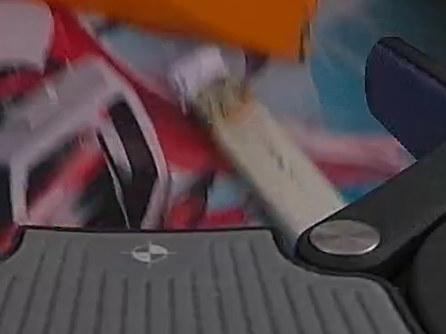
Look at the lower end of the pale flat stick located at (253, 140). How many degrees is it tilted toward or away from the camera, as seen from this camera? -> Toward by 20 deg.
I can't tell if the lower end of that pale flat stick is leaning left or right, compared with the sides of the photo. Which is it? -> Right.
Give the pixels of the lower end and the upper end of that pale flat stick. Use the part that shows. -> (321, 223) and (184, 56)
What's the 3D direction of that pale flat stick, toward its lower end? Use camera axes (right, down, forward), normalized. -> x=0.57, y=0.75, z=-0.34
